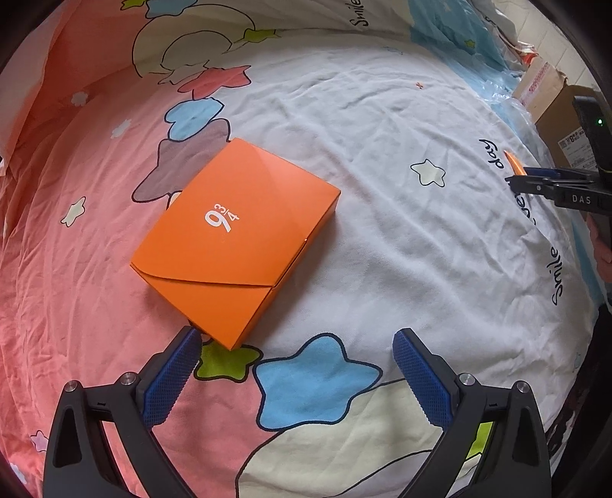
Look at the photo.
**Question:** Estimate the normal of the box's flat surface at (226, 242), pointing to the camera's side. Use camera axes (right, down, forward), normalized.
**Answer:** [0.09, -0.33, -0.94]

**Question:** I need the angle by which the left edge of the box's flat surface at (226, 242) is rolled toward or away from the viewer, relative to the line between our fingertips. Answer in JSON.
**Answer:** {"direction": "toward", "degrees": 2}

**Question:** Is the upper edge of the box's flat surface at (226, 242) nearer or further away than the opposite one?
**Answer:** Further away

